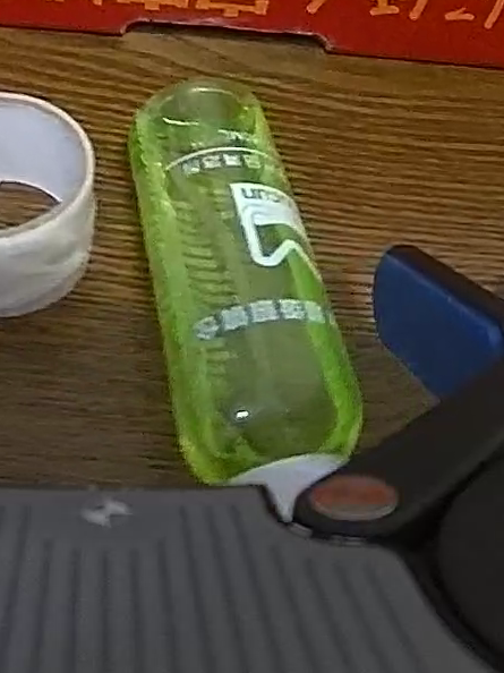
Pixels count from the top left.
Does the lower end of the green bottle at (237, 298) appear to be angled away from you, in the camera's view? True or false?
false
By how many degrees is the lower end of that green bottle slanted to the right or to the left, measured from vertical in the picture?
16° right
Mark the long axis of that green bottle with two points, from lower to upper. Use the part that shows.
(296, 511) and (175, 84)
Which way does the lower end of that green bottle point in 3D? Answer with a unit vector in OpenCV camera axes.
[0.25, 0.86, -0.45]
